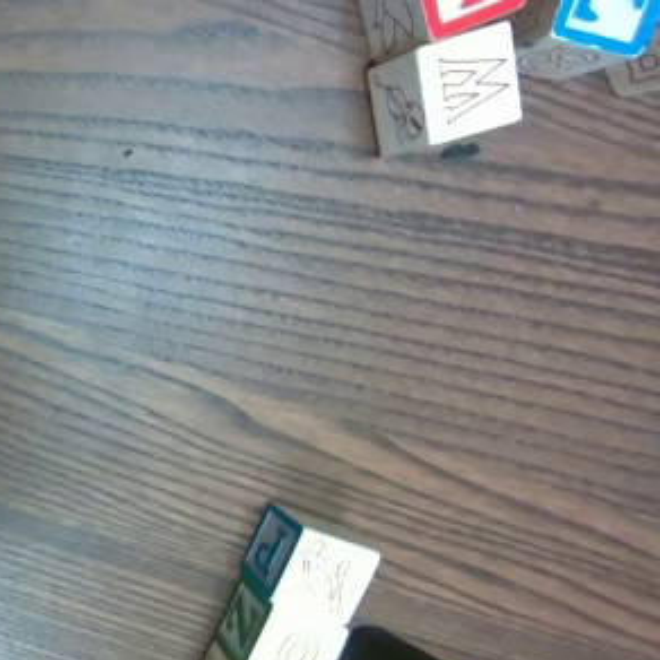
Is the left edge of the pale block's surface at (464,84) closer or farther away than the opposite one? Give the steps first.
Normal (right, down, forward): x=0.44, y=0.13, z=-0.89
Result: Closer.
